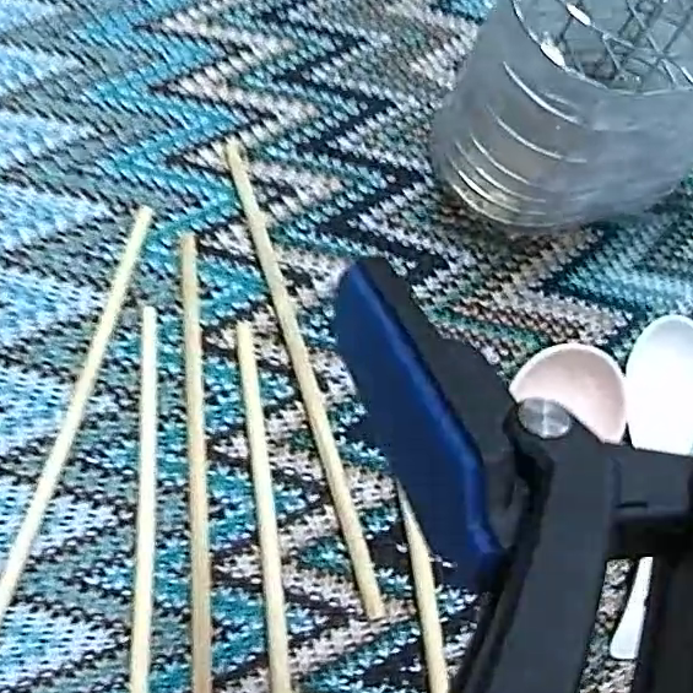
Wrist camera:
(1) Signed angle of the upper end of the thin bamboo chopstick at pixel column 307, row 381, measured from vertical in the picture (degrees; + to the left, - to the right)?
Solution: 17
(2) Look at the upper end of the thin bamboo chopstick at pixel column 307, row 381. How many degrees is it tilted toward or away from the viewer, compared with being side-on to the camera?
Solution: 18 degrees away
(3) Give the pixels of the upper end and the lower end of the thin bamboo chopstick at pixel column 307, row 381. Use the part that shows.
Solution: column 228, row 141 and column 376, row 620
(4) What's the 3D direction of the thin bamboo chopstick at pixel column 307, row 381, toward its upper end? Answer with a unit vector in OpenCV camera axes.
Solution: x=-0.33, y=-0.90, z=0.30
